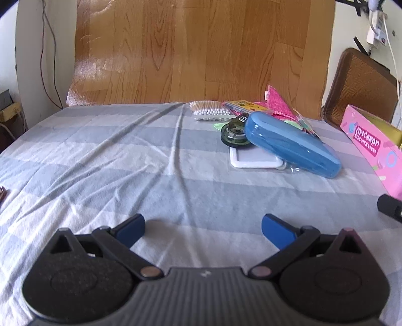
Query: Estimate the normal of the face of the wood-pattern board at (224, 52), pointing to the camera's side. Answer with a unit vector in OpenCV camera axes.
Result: [-0.04, 0.56, -0.82]
